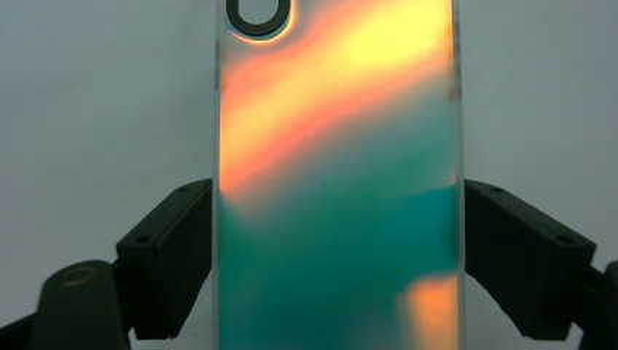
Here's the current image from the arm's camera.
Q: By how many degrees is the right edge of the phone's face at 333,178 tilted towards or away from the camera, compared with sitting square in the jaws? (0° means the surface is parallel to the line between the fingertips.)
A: towards the camera by 2 degrees
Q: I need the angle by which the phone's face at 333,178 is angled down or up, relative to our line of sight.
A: up by 2 degrees
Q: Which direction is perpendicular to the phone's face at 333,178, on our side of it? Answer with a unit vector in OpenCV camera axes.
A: (-0.03, -0.05, -1.00)
